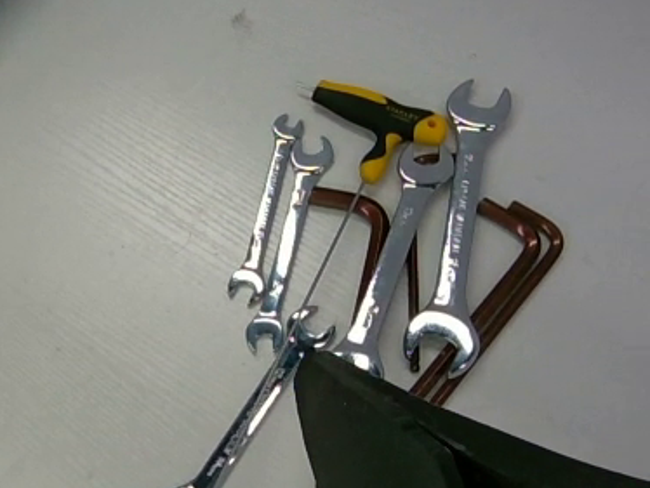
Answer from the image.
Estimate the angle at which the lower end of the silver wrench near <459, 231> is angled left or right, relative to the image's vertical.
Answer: 9° left
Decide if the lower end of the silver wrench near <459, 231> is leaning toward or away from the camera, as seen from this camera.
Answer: Toward
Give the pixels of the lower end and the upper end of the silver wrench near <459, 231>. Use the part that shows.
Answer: <437, 375> and <482, 80>
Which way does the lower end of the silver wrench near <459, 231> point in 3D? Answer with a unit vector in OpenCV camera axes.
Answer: (-0.18, 0.92, -0.35)
